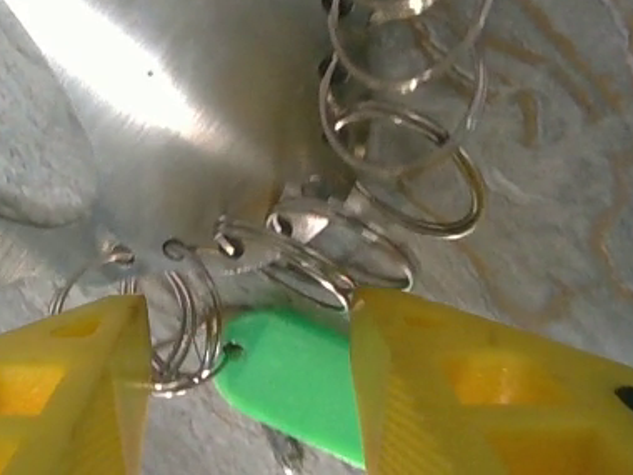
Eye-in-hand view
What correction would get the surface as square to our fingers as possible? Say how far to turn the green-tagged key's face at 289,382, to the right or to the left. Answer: turn it 12 degrees right
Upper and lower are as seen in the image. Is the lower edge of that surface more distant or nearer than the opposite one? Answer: more distant
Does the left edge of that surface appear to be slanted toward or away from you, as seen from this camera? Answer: away
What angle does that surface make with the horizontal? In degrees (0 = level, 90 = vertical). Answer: 17 degrees
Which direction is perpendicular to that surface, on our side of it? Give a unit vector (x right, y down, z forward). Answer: [-0.09, 0.29, -0.95]
